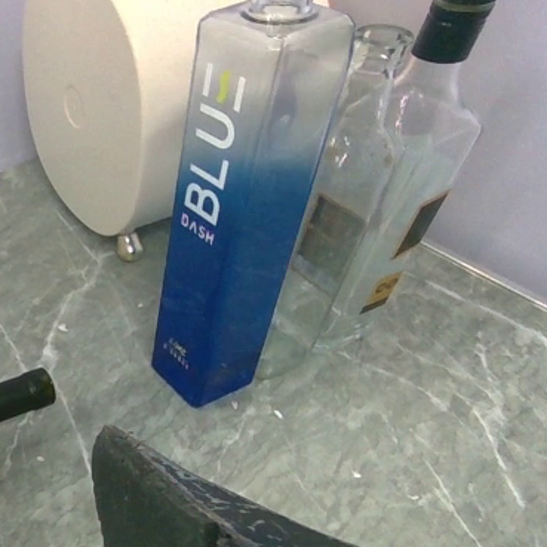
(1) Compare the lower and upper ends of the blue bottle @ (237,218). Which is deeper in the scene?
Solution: the lower end
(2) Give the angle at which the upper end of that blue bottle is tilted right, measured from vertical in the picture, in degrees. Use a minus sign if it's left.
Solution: 11
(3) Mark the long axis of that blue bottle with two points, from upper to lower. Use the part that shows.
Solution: (280,0) and (200,406)
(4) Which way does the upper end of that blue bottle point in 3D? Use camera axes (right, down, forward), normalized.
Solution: x=0.17, y=-0.78, z=-0.60
